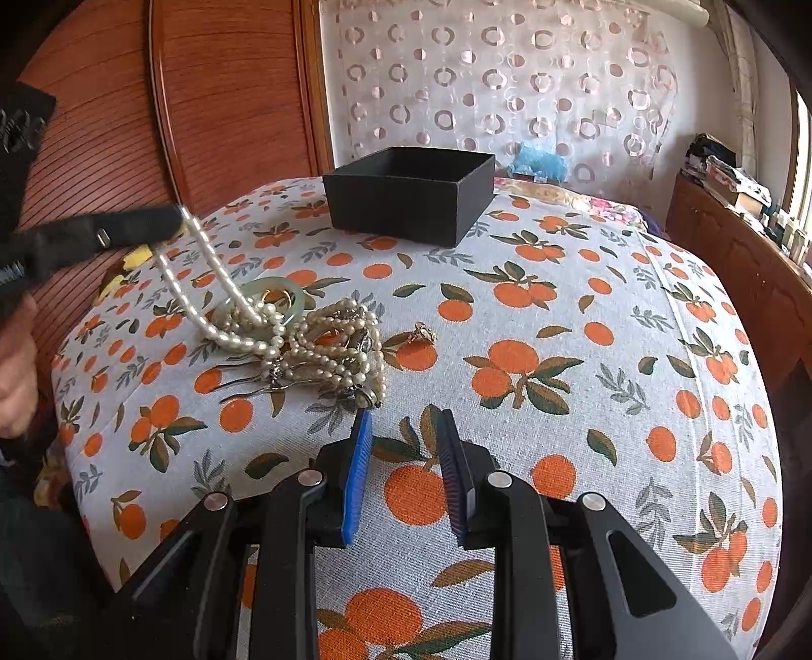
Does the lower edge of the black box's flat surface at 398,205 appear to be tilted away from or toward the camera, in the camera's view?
away from the camera
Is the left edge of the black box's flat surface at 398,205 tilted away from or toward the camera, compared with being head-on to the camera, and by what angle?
30° away from the camera
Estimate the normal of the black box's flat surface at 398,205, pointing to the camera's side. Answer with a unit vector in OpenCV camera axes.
(-0.45, 0.65, -0.62)
